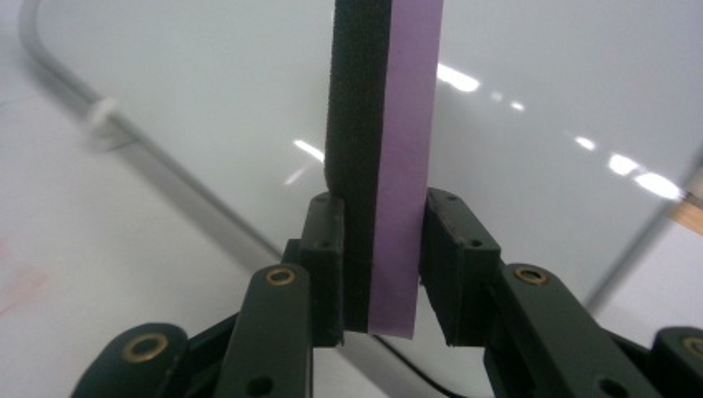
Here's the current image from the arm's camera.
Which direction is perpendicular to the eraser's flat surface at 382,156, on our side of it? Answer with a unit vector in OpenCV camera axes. (-0.24, 0.17, -0.96)
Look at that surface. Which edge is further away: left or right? left
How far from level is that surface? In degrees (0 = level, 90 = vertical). 58 degrees
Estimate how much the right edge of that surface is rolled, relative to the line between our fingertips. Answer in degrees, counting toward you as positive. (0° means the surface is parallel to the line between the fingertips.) 14
